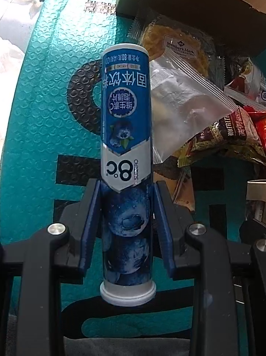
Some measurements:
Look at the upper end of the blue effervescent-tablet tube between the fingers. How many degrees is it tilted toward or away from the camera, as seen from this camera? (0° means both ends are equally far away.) 5° toward
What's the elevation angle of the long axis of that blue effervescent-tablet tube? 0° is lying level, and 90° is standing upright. 9°
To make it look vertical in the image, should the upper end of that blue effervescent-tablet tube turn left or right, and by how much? turn it 1° right
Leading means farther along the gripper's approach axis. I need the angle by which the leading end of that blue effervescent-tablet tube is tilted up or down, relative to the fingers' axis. 66° up
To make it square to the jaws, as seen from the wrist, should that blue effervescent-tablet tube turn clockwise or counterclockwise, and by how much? turn it 1° clockwise
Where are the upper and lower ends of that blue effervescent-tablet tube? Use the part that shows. <124, 43> and <127, 306>
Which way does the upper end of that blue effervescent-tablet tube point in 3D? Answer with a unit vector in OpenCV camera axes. [-0.01, -1.00, -0.07]
